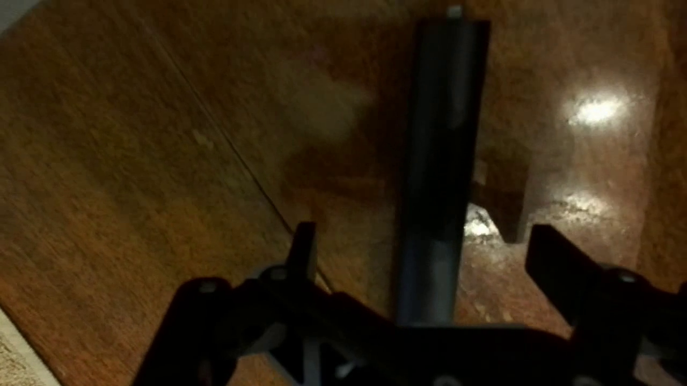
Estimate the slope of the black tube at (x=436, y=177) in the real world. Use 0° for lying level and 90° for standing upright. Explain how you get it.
Ends: upper (x=451, y=18); lower (x=423, y=329)
Axis, lower to upper (right, down, forward): (0.01, -0.94, -0.33)
Up: (-0.05, 0.33, -0.94)
Result: 0°
